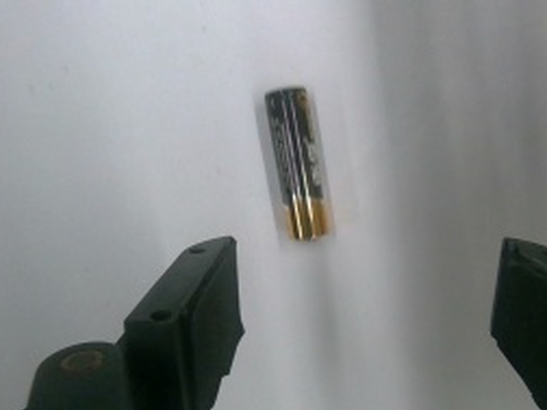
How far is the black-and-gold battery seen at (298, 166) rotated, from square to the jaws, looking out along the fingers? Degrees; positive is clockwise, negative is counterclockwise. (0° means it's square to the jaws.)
-9

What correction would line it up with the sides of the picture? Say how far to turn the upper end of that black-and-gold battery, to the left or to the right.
Turn it 9° to the right.

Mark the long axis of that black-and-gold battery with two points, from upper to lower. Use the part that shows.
(286, 88) and (310, 240)

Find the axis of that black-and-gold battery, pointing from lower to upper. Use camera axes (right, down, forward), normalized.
x=-0.16, y=-0.99, z=-0.06

